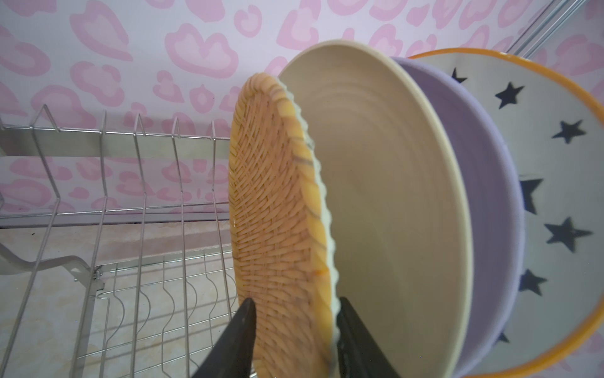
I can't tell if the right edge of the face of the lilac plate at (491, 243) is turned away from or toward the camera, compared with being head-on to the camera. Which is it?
Toward the camera
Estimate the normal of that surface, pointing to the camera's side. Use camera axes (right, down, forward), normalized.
[-0.76, -0.08, -0.65]
